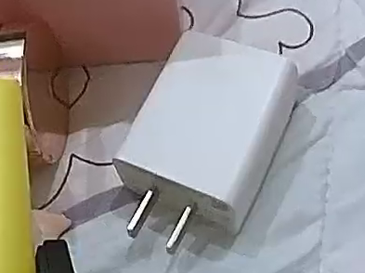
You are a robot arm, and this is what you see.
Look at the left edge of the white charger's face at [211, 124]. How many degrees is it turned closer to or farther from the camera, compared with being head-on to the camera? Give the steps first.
Normal (right, down, forward): [-0.09, -0.50, -0.86]
Result: farther by 3°
